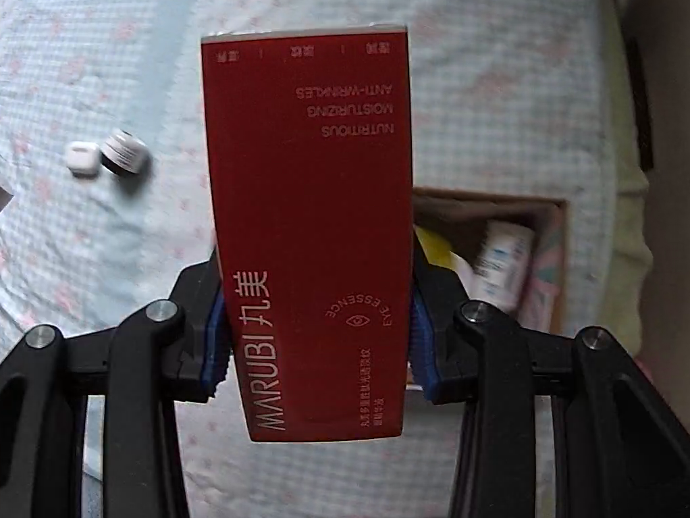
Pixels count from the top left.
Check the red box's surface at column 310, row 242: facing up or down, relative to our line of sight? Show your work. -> Normal (right, down, forward): [0.07, 0.37, -0.93]
Result: Down
